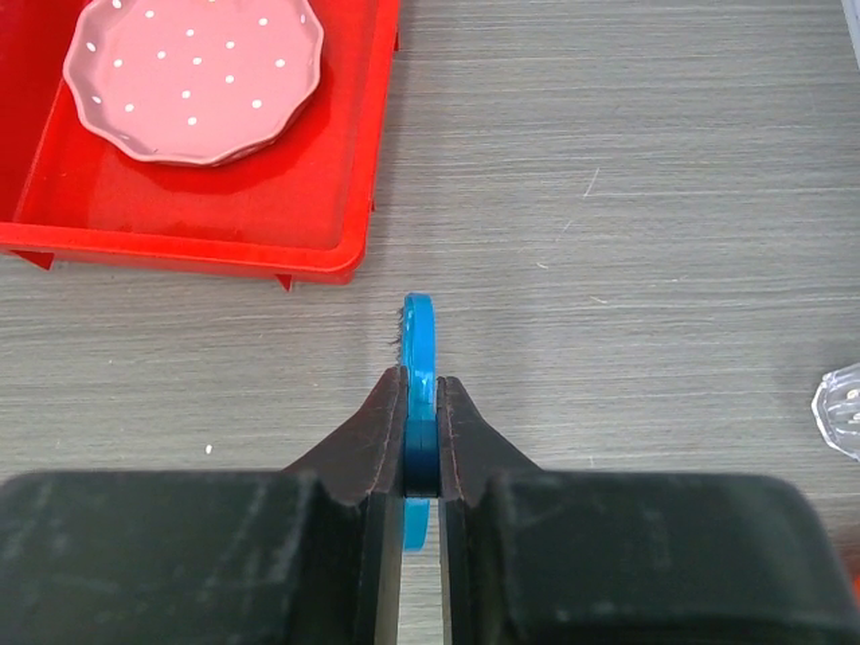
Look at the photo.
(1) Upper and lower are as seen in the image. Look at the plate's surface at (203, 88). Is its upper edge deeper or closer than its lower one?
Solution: Deeper.
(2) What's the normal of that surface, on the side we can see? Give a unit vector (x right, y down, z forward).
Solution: x=0.01, y=-0.25, z=-0.97
